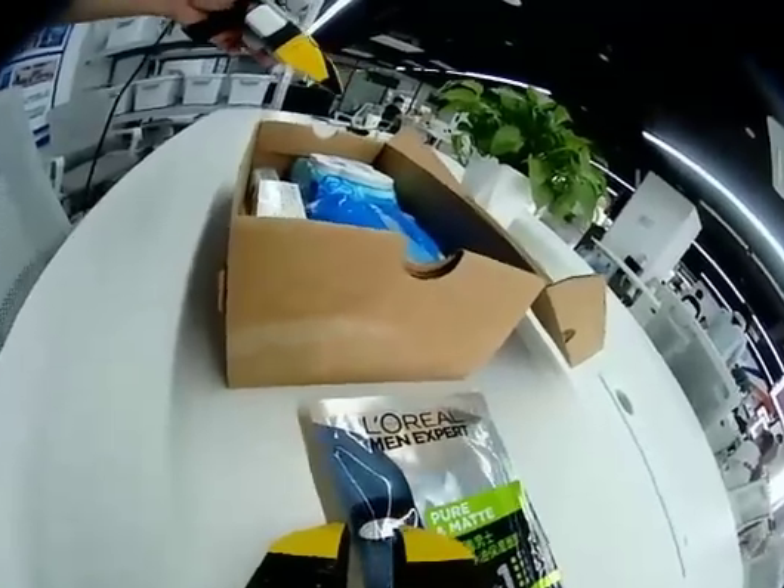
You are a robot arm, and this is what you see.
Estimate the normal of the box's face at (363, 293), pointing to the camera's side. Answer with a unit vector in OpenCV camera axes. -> x=0.32, y=0.62, z=-0.72
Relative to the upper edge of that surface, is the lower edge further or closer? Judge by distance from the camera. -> further
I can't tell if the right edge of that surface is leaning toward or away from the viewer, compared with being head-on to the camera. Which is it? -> away from the viewer
